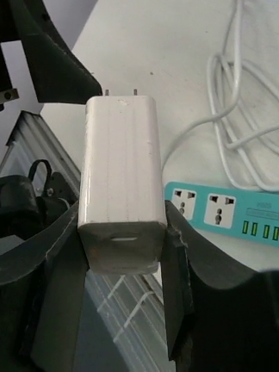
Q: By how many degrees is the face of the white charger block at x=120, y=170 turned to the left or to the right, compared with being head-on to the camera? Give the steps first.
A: Normal (right, down, forward): x=-0.02, y=-0.51, z=-0.86
Result: 5 degrees left
